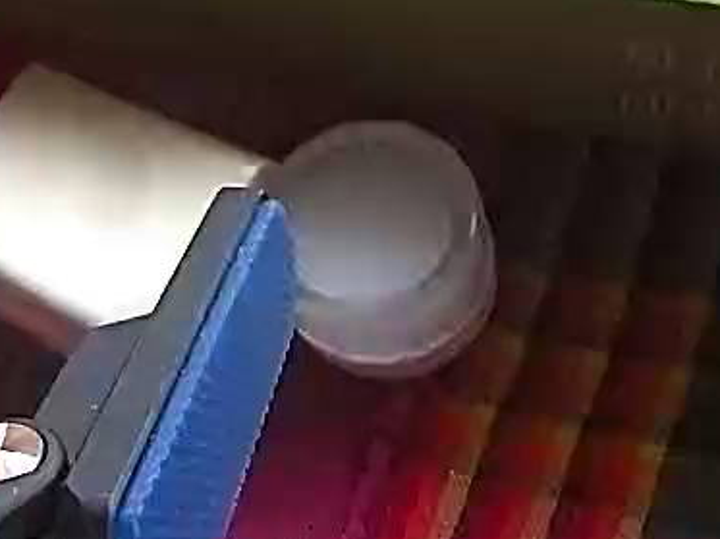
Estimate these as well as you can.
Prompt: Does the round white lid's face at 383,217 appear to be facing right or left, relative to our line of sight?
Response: Left

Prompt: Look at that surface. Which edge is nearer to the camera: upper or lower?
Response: Lower

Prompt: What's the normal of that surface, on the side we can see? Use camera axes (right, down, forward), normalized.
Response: [-0.20, -0.38, -0.90]

